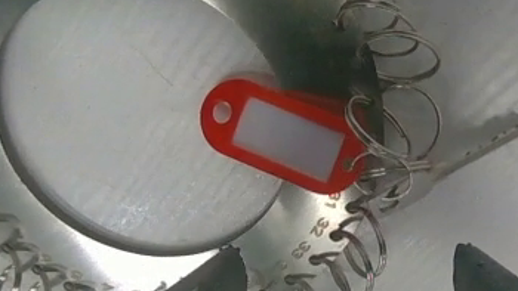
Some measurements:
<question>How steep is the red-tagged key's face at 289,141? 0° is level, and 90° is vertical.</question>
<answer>3°</answer>
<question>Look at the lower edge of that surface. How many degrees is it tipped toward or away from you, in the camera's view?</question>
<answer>Away by 17°</answer>
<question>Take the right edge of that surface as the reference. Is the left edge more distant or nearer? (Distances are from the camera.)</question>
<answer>More distant</answer>
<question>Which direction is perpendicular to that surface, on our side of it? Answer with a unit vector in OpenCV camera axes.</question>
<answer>(-0.18, 0.29, -0.94)</answer>
